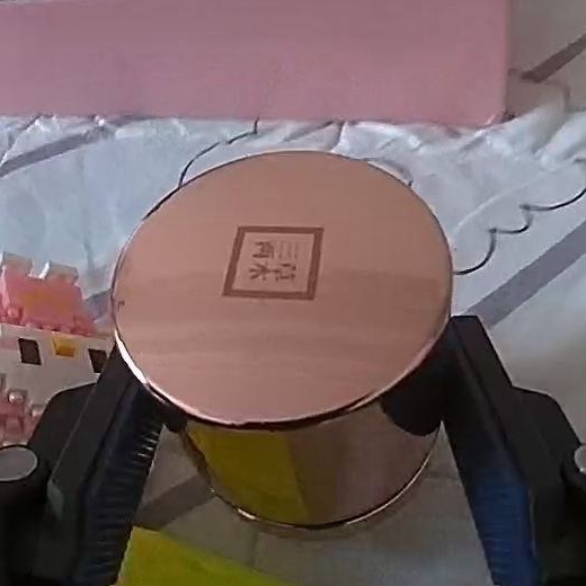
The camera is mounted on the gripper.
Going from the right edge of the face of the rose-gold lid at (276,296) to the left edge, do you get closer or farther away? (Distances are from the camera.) farther away
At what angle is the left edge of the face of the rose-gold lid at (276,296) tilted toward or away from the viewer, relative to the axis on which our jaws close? 7° away
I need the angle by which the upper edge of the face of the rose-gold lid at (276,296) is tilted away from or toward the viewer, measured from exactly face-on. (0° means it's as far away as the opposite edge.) 34° away
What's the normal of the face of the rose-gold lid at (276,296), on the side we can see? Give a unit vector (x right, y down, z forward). [-0.13, -0.55, -0.82]
